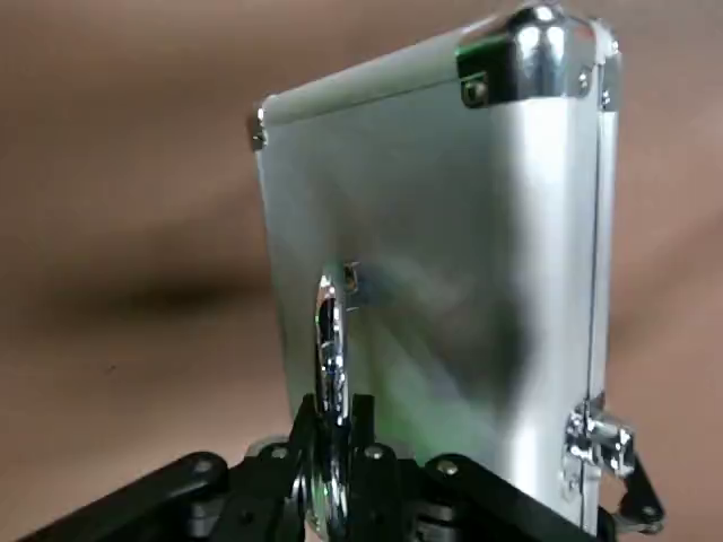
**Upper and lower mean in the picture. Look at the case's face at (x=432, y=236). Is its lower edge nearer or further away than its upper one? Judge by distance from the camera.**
Further away

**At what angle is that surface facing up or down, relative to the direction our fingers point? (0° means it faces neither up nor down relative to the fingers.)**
Down by 11°

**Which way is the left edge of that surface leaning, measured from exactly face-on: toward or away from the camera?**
Away from the camera

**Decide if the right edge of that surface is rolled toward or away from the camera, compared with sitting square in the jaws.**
Toward the camera

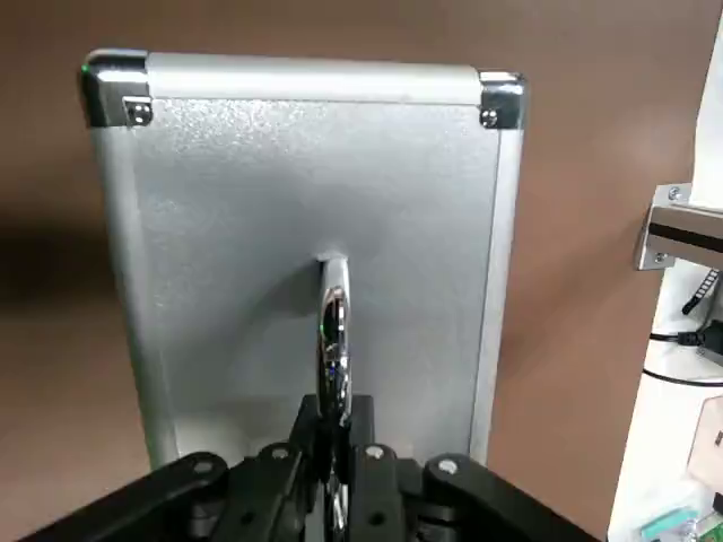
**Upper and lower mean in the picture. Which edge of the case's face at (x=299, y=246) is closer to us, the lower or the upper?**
The upper edge

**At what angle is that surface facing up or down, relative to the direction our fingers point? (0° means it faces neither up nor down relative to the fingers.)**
Down by 9°

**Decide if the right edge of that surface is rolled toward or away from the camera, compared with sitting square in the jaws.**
Away from the camera

